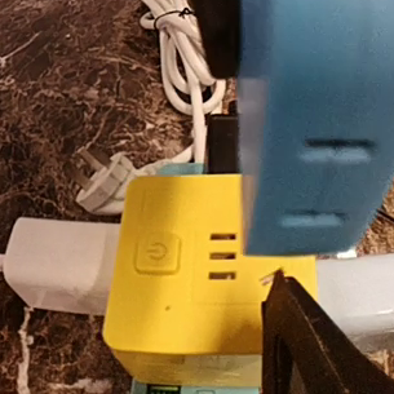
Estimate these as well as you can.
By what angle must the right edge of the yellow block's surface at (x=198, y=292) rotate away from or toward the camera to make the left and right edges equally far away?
turn it 1 deg toward the camera
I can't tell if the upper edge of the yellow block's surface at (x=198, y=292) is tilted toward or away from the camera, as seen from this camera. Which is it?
away from the camera
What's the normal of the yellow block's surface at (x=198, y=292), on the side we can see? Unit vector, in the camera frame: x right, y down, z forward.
[0.00, -0.51, -0.86]
